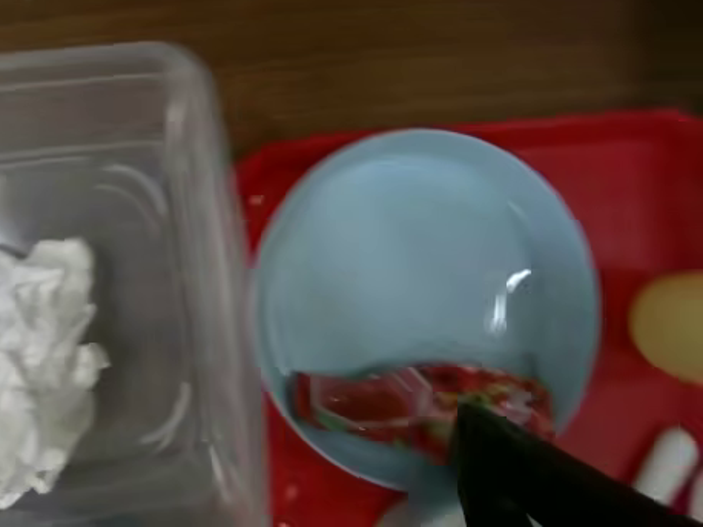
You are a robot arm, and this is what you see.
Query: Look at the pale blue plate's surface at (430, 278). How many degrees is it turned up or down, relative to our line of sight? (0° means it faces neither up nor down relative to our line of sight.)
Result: 1 degree down
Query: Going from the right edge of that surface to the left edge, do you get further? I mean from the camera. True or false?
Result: false
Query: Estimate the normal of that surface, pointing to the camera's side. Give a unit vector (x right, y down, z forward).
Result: x=0.34, y=-0.01, z=-0.94
